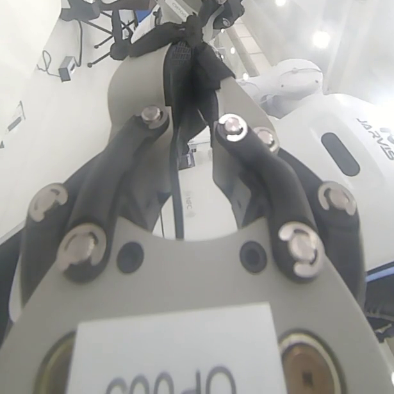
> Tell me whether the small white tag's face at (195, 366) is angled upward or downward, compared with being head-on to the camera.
up
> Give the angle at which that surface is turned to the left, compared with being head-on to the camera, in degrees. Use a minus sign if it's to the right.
1
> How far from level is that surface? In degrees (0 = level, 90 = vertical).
87°
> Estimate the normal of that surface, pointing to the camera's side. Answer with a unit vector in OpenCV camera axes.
[-0.01, -0.53, -0.85]
